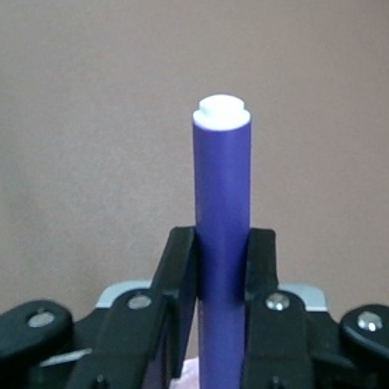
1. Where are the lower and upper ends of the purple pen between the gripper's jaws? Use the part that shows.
(220, 388) and (224, 95)
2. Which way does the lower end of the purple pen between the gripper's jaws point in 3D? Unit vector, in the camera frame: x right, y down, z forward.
x=0.01, y=0.86, z=0.51
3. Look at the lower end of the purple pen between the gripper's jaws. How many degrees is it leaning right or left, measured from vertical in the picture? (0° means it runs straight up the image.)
1° left
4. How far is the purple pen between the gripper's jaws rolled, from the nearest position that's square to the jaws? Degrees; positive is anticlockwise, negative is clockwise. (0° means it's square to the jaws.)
-3
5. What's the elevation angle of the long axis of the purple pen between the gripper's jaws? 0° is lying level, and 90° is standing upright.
44°
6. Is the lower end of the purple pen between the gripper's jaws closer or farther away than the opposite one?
farther away
